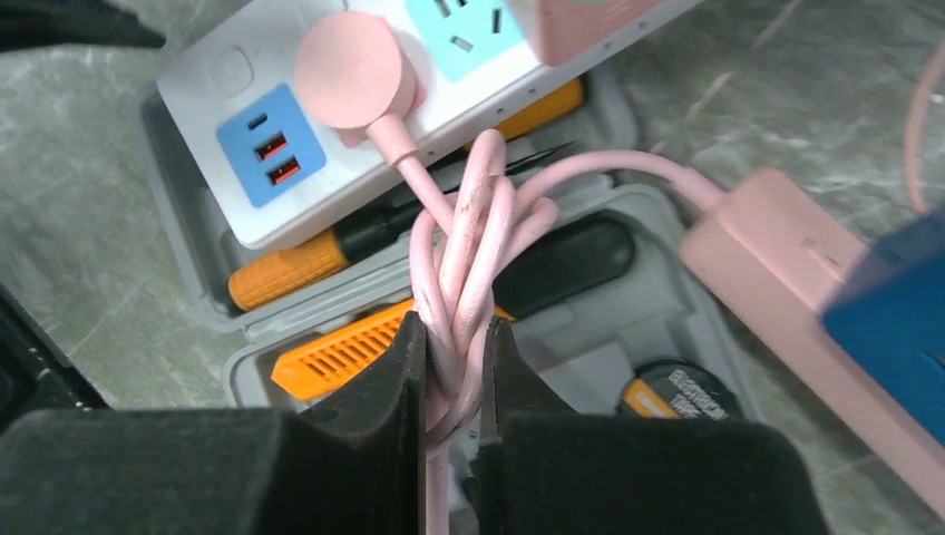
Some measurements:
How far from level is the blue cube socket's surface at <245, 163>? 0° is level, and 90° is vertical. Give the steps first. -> Normal (right, down, forward): [-0.19, 0.08, -0.98]
Up: [-0.15, -0.02, -0.99]
Result: 6°.
